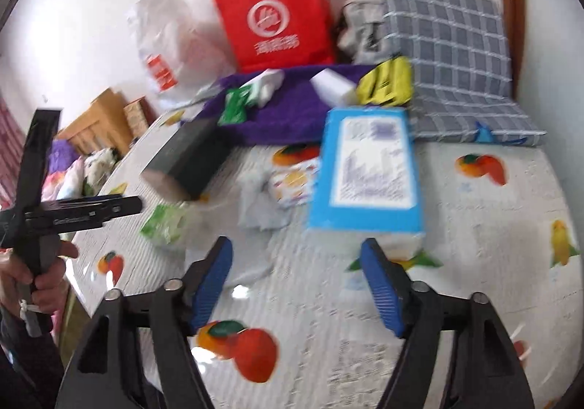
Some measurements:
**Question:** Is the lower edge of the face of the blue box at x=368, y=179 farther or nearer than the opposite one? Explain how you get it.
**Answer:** Normal (right, down, forward): [-0.23, -0.55, -0.81]
Result: nearer

